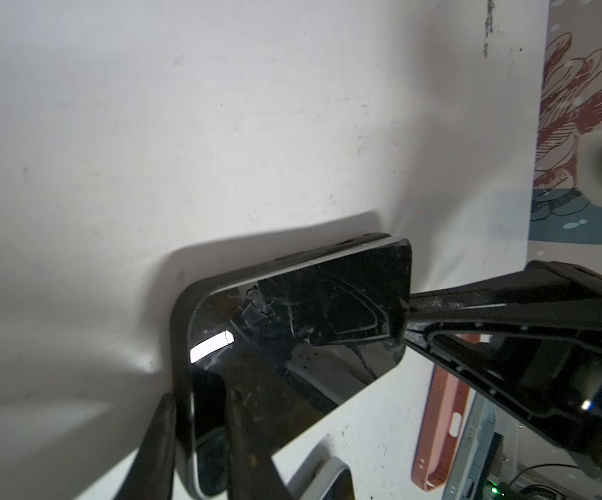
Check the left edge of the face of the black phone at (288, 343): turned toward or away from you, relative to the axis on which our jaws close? Toward
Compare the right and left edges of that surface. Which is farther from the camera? Right
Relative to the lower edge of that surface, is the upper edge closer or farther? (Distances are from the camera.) Closer
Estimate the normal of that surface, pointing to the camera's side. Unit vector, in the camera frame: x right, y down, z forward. (0.77, 0.12, -0.62)
